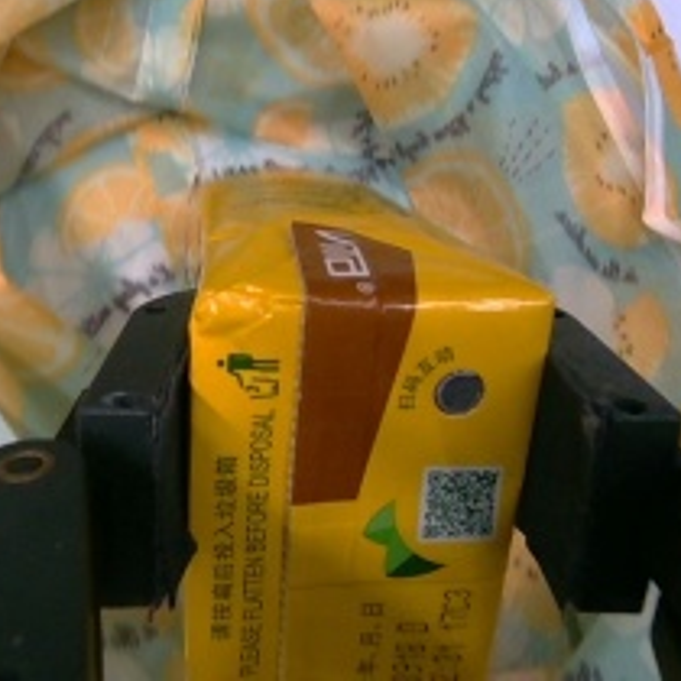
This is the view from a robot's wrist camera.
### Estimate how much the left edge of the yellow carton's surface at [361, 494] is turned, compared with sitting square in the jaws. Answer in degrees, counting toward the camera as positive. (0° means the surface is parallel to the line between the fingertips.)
4

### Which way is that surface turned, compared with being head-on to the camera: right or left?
right

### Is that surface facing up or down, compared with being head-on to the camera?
down

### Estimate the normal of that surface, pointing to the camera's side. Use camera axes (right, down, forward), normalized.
(0.17, 0.32, -0.93)

